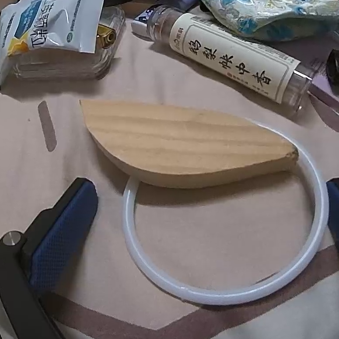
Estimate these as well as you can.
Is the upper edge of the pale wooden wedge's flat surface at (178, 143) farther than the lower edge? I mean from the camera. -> yes
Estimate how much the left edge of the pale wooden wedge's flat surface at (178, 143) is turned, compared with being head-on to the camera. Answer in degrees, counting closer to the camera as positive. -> -3
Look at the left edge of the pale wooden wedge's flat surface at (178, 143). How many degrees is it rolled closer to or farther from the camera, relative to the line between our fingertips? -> 1° closer
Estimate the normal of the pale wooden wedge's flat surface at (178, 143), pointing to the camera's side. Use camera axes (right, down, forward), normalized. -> [-0.09, -0.38, -0.92]
